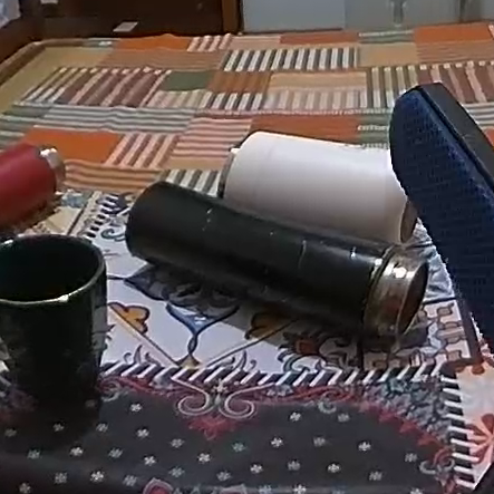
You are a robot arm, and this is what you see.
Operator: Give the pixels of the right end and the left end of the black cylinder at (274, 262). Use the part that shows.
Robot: (420, 303) and (129, 211)
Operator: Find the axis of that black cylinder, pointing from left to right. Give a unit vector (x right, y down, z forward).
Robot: x=0.84, y=0.30, z=-0.46
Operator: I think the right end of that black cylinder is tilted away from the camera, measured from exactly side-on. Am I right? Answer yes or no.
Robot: No.
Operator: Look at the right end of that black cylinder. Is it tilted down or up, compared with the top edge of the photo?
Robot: Down.
